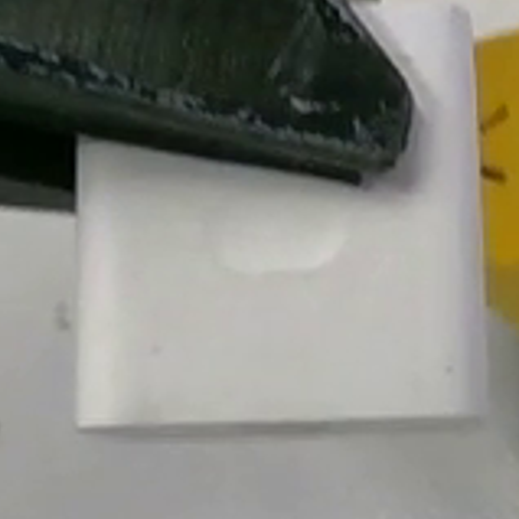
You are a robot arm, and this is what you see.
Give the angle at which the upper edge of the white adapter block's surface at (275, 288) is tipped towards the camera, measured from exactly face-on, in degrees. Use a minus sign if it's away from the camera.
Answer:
-9
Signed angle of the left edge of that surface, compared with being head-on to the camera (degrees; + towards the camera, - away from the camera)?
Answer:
-4
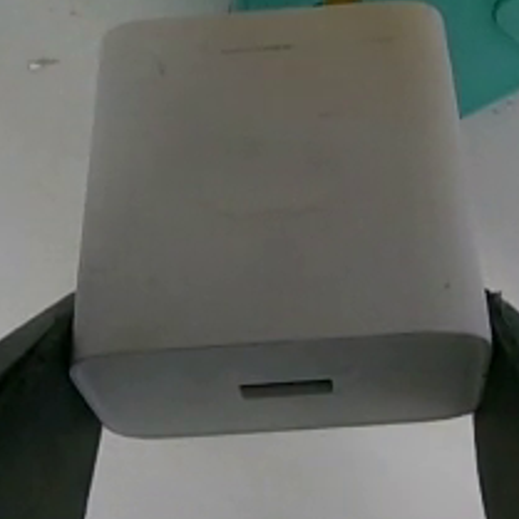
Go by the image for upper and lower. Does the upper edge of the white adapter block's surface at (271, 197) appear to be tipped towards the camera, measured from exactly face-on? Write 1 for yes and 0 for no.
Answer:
0
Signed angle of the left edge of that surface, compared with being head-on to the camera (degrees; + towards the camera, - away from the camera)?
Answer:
-7
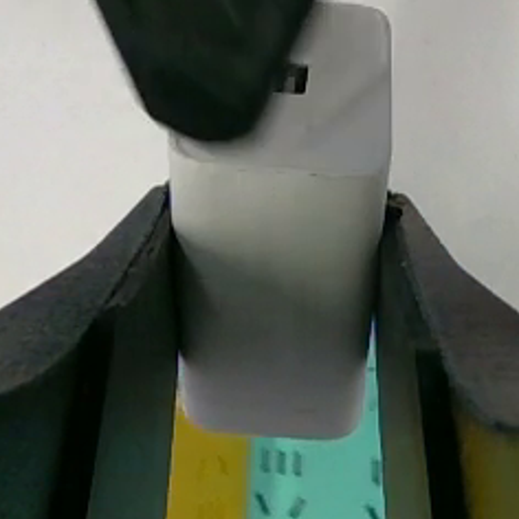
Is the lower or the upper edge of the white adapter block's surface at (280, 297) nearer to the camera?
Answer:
the upper edge
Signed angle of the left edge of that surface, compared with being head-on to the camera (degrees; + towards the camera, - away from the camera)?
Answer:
-6
